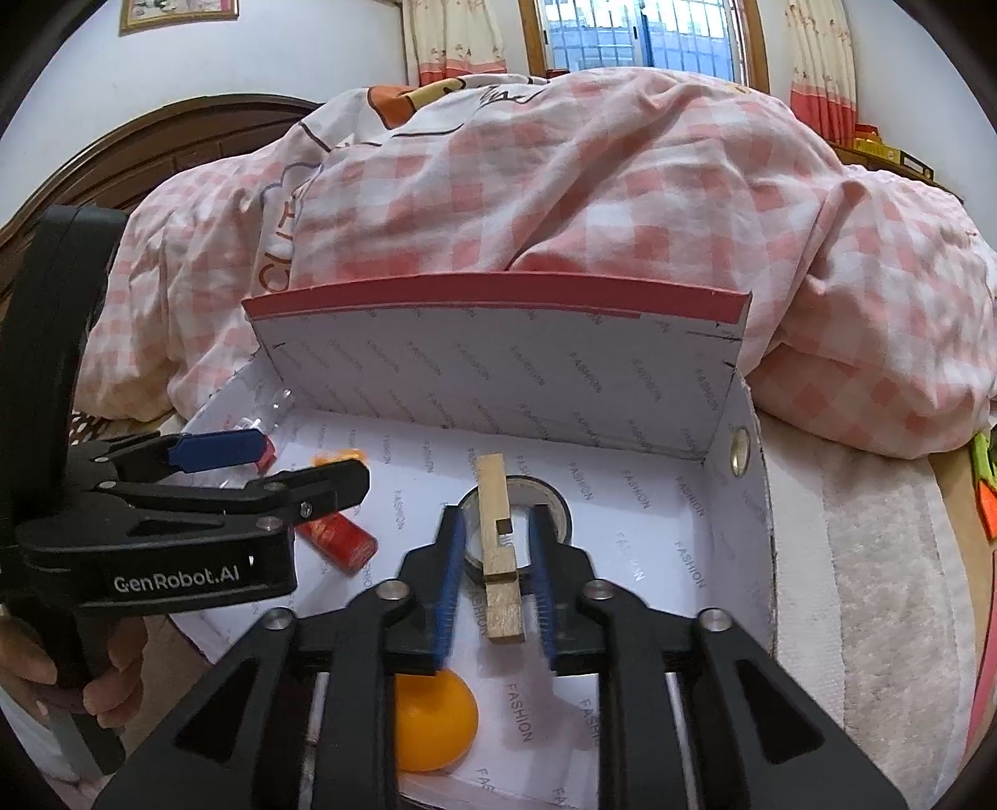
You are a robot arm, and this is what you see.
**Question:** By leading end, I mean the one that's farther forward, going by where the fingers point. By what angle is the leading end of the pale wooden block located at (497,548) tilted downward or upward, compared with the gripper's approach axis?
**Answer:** Up by 30°.

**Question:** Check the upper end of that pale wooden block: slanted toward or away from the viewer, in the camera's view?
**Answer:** Away.

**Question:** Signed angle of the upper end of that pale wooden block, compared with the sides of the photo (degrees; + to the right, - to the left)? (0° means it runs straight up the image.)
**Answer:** -5

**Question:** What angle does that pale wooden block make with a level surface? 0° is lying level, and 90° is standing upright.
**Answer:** 3°.

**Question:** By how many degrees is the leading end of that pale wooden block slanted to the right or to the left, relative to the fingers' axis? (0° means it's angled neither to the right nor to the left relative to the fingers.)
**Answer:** Left by 5°.

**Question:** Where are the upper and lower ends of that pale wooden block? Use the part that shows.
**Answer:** (489,454) and (506,642)

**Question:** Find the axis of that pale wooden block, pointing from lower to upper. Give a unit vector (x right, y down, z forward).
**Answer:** [-0.08, -0.68, 0.73]

